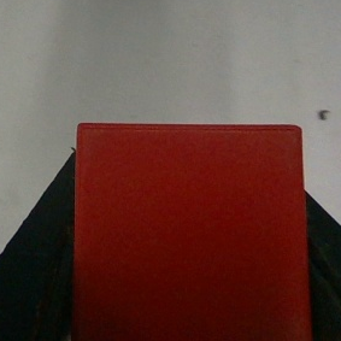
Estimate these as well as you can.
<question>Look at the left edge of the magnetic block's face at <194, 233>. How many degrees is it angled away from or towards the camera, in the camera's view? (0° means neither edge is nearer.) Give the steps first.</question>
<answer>Normal (right, down, forward): x=0.05, y=0.06, z=-1.00
Result: 6° towards.</answer>
